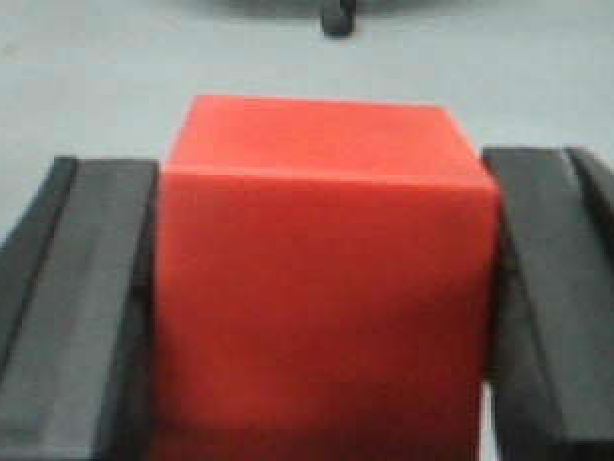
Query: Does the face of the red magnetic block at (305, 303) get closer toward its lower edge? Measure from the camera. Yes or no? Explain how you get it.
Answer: Normal (right, down, forward): (0.01, 0.47, -0.88)
Result: no
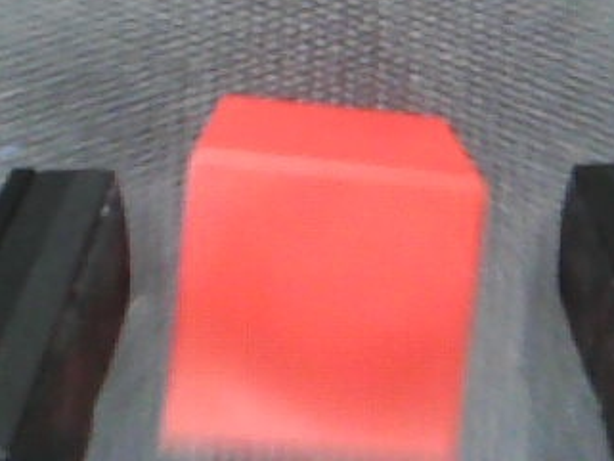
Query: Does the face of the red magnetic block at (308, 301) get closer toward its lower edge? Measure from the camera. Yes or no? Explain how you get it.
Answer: Normal (right, down, forward): (-0.04, 0.27, -0.96)
Result: no
